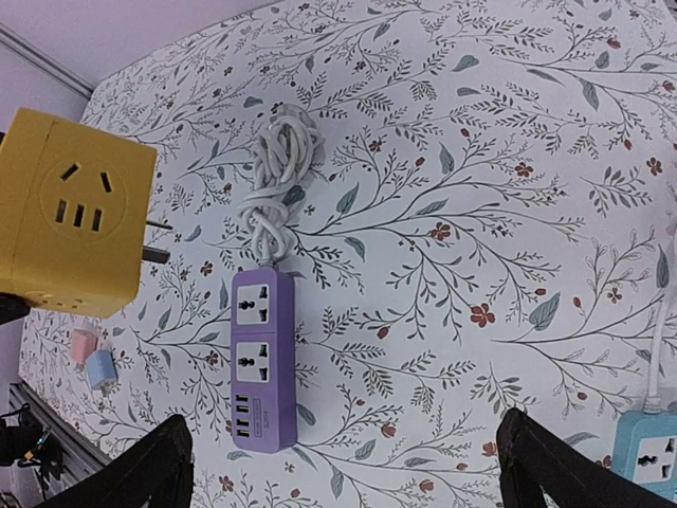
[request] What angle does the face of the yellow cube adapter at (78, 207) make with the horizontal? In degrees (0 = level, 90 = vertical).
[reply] 67°
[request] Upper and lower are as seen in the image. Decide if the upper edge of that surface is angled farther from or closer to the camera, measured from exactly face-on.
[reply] farther from the camera
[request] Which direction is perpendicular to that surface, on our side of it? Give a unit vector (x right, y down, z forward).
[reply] (0.70, -0.26, -0.66)
